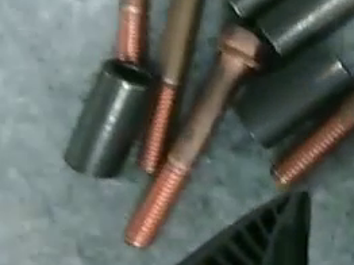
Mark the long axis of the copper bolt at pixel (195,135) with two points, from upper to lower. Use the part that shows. (251,32) and (134,246)
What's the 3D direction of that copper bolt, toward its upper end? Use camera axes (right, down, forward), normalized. (0.46, -0.88, -0.13)
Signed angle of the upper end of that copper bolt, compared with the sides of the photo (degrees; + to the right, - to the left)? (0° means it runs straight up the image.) 29
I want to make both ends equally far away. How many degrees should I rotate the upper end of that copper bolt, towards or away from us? Turn it 7 degrees away from us.
